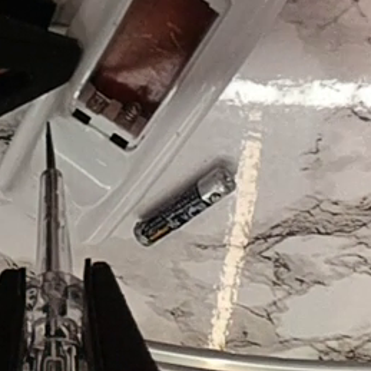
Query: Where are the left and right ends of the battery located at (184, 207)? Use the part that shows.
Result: (136, 238) and (232, 174)
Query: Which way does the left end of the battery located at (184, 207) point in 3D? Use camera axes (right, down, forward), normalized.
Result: [-0.72, 0.50, 0.48]
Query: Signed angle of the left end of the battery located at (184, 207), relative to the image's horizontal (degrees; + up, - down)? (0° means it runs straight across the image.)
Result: -34
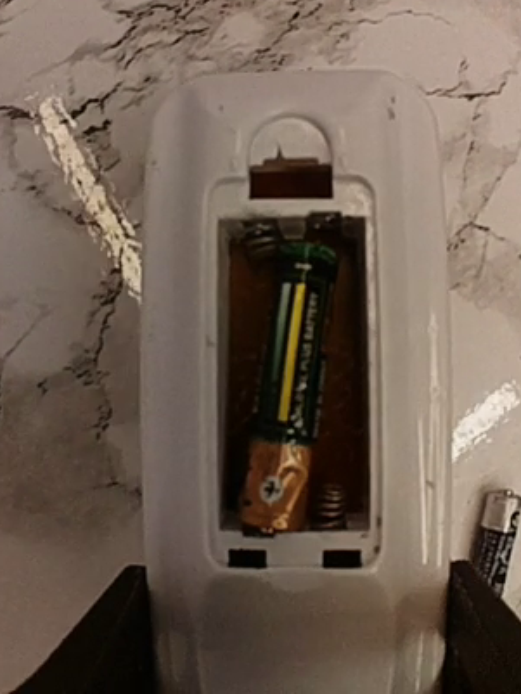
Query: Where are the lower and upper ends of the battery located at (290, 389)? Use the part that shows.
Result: (270, 535) and (310, 243)
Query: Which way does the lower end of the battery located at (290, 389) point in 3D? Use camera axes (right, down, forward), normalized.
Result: [-0.14, 0.99, -0.06]
